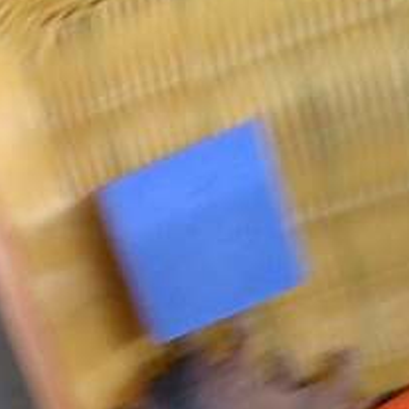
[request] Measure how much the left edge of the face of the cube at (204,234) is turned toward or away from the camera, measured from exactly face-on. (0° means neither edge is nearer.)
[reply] 10° toward
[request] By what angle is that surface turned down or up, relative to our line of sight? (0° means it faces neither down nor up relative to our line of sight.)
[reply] 2° down
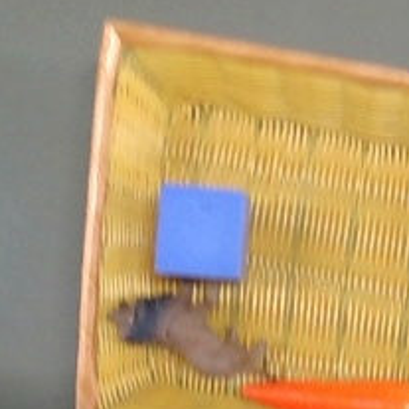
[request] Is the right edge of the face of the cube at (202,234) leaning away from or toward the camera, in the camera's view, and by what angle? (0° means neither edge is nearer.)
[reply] 8° toward
